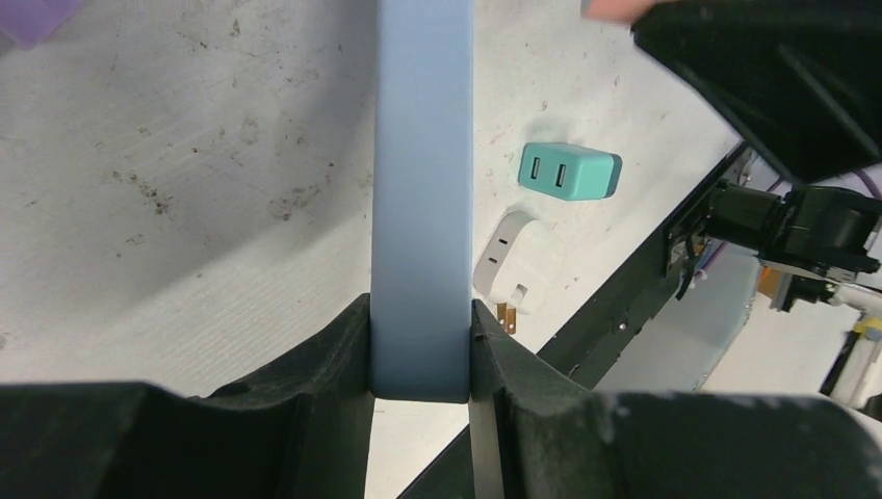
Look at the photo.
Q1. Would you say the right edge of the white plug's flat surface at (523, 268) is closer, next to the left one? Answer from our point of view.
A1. No

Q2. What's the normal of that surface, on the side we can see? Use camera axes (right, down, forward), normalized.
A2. x=0.64, y=0.35, z=-0.68

